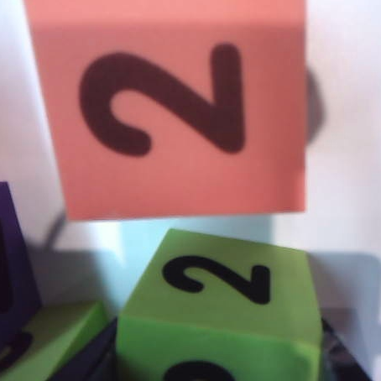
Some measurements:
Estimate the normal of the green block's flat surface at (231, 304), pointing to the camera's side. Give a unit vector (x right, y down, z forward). [0.11, -0.95, -0.30]
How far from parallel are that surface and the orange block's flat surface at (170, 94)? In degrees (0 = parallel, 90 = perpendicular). 88°.
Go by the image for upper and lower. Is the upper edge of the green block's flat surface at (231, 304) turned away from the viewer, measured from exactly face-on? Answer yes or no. Yes.
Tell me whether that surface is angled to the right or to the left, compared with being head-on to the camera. To the right.
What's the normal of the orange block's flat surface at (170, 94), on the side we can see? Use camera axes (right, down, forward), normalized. [-0.17, 0.31, -0.93]
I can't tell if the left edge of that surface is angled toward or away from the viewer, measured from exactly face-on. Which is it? Away from the viewer.
